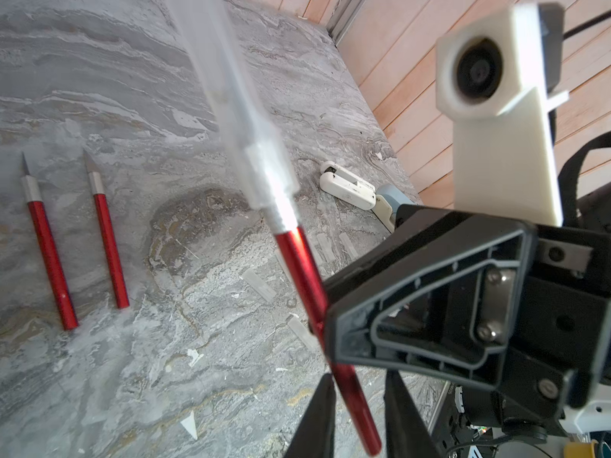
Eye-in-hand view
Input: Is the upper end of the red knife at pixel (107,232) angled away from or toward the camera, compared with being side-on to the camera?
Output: away from the camera
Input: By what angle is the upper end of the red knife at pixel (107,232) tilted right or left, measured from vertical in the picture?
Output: 13° left
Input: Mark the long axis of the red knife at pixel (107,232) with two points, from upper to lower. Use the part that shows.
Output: (89,151) and (124,307)
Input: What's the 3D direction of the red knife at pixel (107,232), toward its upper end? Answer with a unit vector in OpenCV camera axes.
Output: (-0.33, -0.91, 0.25)
